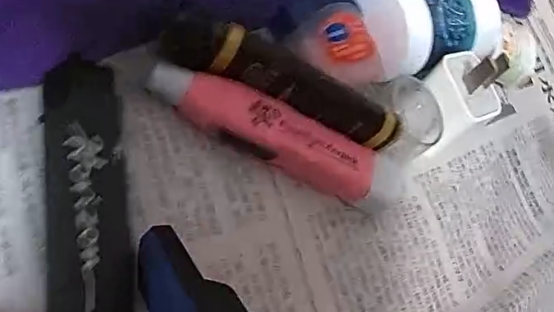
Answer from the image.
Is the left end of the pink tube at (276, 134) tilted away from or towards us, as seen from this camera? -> Towards
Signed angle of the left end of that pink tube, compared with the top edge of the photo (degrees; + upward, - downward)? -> 27
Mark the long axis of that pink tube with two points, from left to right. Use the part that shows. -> (151, 73) and (397, 199)
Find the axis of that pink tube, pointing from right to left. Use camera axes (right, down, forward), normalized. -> (-0.86, -0.42, -0.31)
